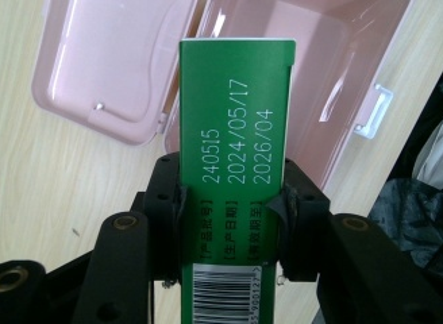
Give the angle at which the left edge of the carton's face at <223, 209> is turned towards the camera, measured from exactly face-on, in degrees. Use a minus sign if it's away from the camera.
2
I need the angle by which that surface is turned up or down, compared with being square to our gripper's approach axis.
up by 8°
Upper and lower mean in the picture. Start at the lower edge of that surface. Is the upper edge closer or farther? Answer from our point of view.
closer
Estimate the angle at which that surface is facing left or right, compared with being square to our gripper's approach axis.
left by 3°
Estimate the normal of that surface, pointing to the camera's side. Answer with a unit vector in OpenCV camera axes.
(0.03, 0.18, -0.98)
